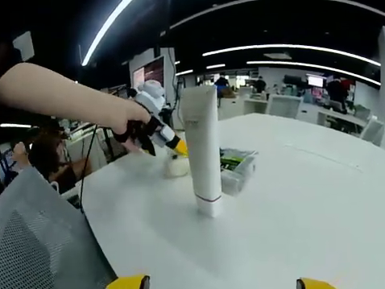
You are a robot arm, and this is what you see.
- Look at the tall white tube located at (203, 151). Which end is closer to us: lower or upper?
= The upper end.
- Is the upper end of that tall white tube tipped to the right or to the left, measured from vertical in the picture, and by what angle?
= 6° to the left.
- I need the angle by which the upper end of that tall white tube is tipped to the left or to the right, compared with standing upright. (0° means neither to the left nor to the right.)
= 0°.
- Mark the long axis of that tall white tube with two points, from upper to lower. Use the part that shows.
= (196, 86) and (210, 217)
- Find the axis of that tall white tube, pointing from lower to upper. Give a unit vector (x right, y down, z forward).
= (-0.13, -0.96, -0.25)
